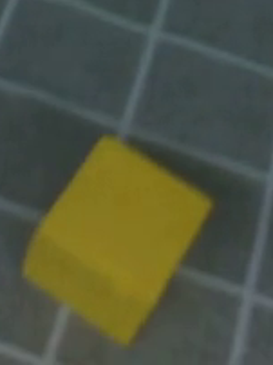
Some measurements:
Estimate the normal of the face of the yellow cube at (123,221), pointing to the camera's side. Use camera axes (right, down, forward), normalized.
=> x=0.20, y=-0.43, z=-0.88
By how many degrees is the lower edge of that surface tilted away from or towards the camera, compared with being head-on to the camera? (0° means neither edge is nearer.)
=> 24° towards
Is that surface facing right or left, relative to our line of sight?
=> Right
